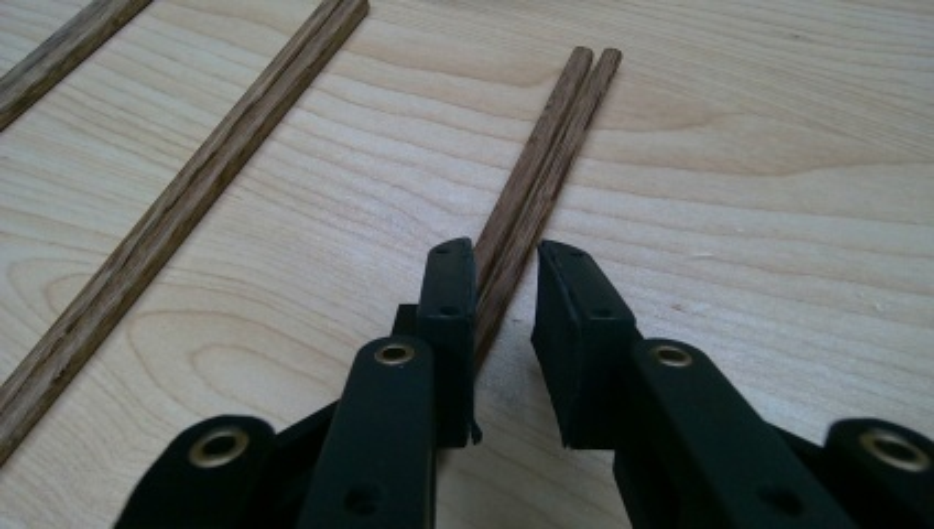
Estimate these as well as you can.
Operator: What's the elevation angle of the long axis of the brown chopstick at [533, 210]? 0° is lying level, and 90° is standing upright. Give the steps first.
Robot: Ends: lower [462, 356]; upper [612, 48]
Axis, upper to lower (right, down, forward): (-0.43, 0.81, -0.39)
Up: (-0.05, -0.45, -0.89)
Result: 0°
